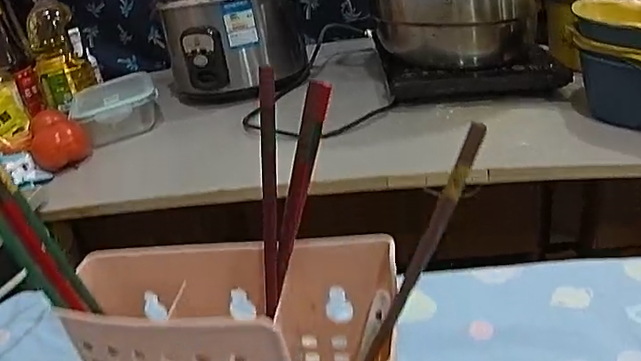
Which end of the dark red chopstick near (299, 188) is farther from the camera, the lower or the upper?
the lower end

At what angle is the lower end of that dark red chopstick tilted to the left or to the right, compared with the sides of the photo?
to the left by 12°

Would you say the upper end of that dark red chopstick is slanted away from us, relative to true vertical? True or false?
true

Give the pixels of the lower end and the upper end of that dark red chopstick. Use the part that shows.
(275, 294) and (321, 81)

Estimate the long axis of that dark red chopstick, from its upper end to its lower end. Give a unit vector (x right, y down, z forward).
x=-0.22, y=0.96, z=0.16

